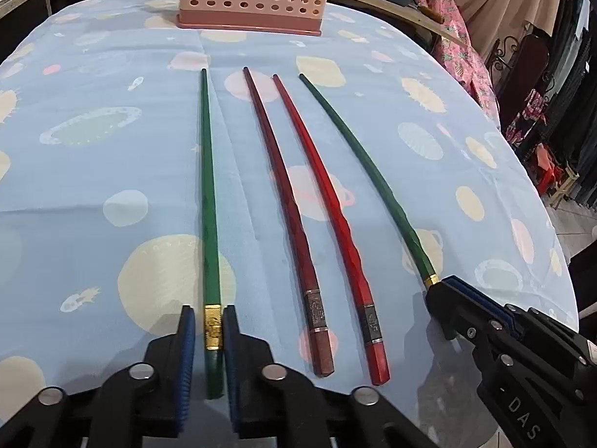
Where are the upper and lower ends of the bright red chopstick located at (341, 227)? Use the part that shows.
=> (275, 77) and (381, 385)
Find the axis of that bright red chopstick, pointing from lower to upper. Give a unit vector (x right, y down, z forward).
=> (-0.24, -0.84, 0.48)
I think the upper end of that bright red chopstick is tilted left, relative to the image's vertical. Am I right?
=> yes
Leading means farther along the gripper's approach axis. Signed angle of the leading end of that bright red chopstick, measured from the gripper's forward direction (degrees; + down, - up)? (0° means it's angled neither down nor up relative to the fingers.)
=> -45
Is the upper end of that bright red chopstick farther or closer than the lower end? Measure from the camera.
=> farther
